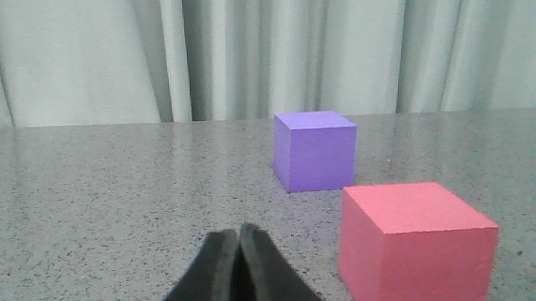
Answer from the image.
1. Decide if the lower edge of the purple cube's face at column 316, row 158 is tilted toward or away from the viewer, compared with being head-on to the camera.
away
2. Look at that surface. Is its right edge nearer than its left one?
no
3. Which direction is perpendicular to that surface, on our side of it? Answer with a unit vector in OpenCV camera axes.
(0.21, 0.32, -0.92)
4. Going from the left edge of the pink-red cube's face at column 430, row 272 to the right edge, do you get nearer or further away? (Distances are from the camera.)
further away
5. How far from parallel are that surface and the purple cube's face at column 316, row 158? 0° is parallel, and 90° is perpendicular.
3°
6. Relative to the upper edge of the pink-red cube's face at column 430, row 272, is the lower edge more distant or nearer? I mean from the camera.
more distant
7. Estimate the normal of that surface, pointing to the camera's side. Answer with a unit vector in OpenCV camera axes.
(0.16, 0.31, -0.94)
